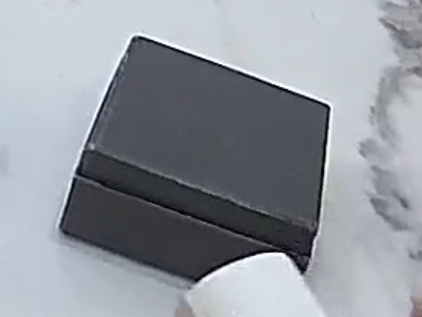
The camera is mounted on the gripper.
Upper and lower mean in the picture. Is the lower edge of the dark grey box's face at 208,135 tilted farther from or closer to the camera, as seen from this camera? closer
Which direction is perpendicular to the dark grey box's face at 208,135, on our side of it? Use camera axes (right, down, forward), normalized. (0.31, -0.76, -0.57)
